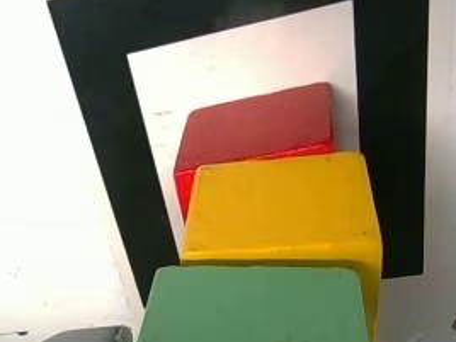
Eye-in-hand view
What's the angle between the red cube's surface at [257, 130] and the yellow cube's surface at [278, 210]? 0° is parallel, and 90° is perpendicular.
5°
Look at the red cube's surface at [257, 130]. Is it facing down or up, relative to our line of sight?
up
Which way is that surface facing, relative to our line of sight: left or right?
left
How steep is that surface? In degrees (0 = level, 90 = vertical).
89°
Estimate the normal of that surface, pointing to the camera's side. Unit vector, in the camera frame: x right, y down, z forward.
x=-0.18, y=-0.88, z=-0.44
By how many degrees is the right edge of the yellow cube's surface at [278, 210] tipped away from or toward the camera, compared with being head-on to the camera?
6° toward the camera
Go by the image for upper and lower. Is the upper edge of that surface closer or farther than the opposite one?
farther
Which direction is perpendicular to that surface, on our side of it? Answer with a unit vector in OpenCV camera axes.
x=-0.10, y=-0.88, z=-0.47
